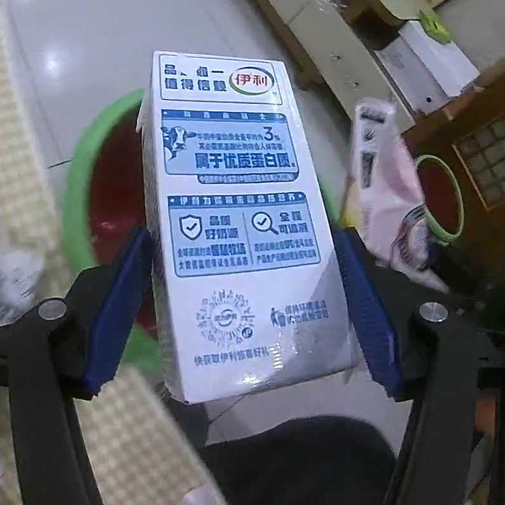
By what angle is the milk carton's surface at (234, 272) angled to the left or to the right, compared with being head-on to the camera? right by 13 degrees
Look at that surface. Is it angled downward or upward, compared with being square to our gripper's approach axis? up
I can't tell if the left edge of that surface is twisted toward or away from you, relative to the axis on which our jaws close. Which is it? toward
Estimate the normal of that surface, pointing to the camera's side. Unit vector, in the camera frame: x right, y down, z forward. [0.27, -0.07, -0.96]
